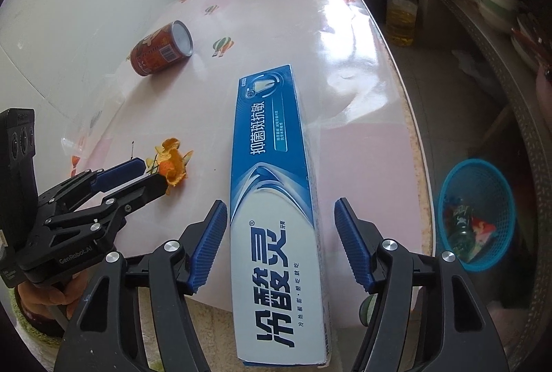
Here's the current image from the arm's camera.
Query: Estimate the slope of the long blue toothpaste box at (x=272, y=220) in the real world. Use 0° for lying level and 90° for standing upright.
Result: 1 degree
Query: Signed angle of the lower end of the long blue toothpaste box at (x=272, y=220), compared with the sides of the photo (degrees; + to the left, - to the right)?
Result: -4
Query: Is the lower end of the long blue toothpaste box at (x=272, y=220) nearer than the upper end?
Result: Yes
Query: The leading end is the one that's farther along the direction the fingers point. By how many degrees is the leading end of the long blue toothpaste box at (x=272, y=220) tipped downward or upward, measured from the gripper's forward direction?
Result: Upward by 44 degrees
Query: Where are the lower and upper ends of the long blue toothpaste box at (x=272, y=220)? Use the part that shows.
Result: (x=284, y=369) and (x=265, y=65)
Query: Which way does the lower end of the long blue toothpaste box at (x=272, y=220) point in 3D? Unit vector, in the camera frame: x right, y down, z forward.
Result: x=0.06, y=0.93, z=-0.37
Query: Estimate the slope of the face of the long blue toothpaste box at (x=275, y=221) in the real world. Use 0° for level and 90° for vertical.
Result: 2 degrees
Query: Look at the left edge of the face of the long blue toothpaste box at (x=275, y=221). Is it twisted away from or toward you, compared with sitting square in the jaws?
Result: Away from me
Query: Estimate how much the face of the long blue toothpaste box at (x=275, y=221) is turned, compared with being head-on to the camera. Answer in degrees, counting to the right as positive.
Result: -16
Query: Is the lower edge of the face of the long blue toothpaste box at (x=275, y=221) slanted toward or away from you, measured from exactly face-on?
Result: Toward me
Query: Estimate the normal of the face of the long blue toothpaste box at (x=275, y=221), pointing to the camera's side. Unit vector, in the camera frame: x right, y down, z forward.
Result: x=-0.27, y=-0.34, z=-0.90
